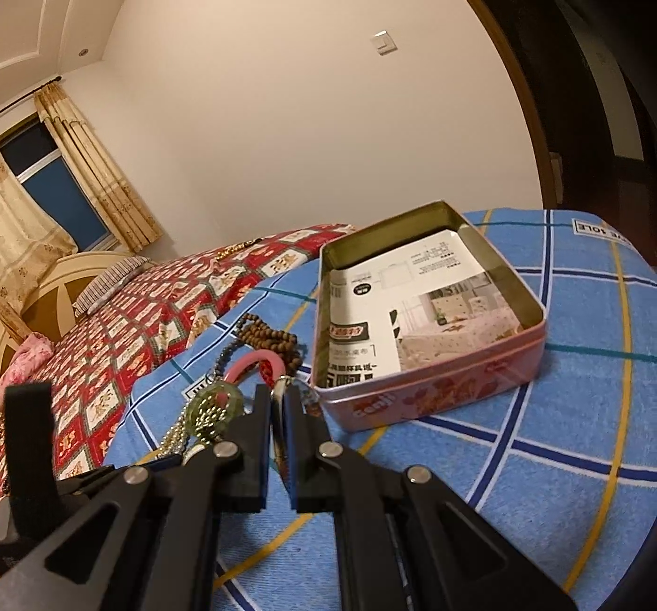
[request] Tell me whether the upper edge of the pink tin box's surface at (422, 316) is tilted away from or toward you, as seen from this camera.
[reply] away from me
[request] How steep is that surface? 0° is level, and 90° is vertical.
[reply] 3 degrees
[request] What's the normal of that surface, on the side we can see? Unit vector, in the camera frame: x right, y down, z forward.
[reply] [-0.39, -0.72, -0.57]
